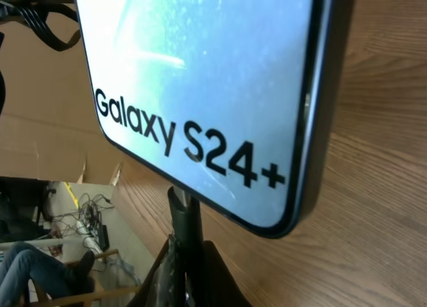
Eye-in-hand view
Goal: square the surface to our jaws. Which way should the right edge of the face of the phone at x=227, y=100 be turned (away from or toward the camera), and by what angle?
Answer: turn it 46° away from the camera
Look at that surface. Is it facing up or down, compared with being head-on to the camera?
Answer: down
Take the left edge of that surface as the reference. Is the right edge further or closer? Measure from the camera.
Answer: closer
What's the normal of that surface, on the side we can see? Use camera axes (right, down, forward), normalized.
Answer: [-0.68, 0.30, -0.66]
